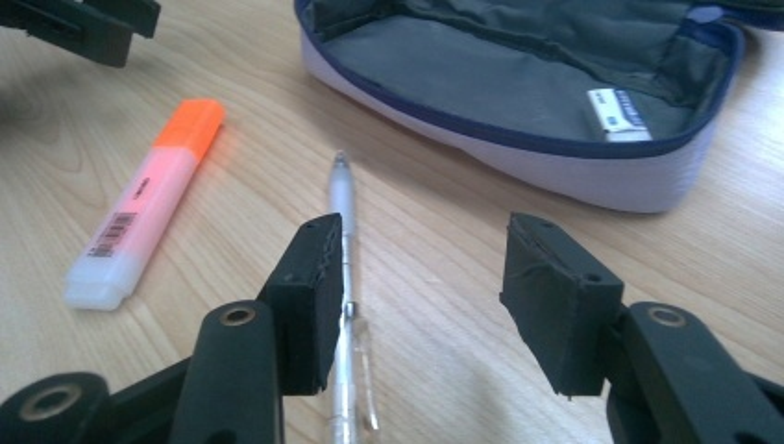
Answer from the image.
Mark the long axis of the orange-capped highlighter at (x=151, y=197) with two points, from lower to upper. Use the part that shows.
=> (x=84, y=310) and (x=210, y=97)
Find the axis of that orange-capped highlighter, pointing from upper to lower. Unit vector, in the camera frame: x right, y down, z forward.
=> x=-0.10, y=0.80, z=-0.59
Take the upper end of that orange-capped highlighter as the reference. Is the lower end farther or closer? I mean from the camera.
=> Closer
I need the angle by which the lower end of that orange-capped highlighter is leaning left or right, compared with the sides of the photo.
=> Left by 31°
